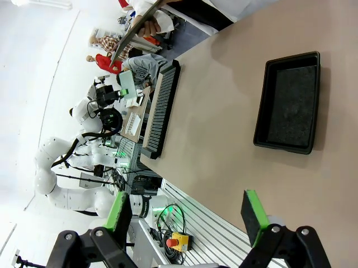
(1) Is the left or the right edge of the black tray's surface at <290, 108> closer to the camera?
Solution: the right edge
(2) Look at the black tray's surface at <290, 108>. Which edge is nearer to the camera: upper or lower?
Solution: the lower edge
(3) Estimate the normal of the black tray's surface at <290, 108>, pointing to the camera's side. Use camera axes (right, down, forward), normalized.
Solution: x=-0.88, y=-0.22, z=-0.41
